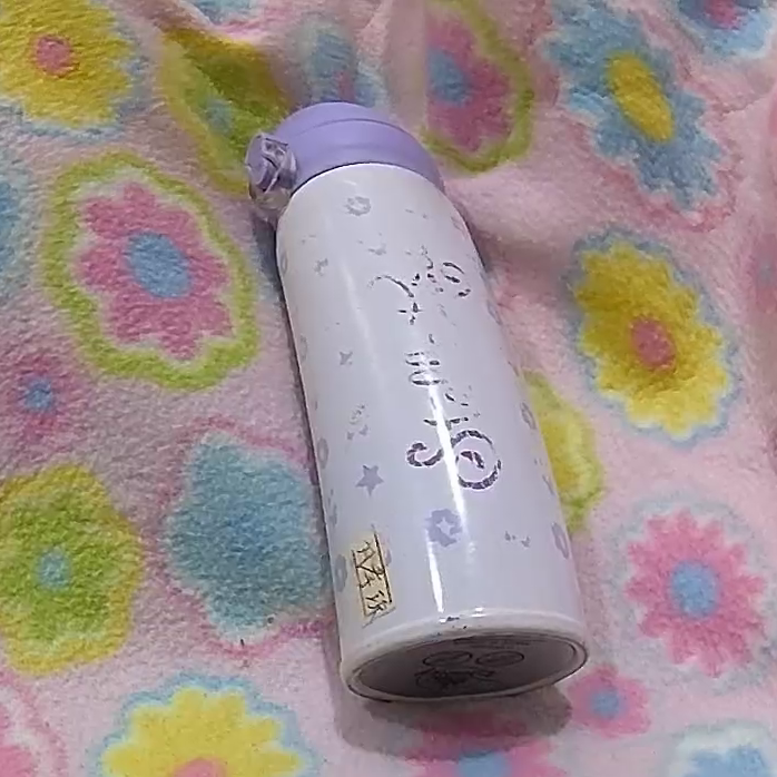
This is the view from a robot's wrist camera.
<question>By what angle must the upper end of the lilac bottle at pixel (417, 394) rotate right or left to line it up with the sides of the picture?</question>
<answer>Turn it right by 14°.</answer>
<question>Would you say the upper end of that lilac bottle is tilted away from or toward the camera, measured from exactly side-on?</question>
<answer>Away from the camera.</answer>
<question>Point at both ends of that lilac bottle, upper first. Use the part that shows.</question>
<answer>(323, 103) and (469, 698)</answer>
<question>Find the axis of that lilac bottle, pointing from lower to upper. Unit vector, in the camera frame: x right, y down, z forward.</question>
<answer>x=-0.15, y=-0.80, z=0.59</answer>
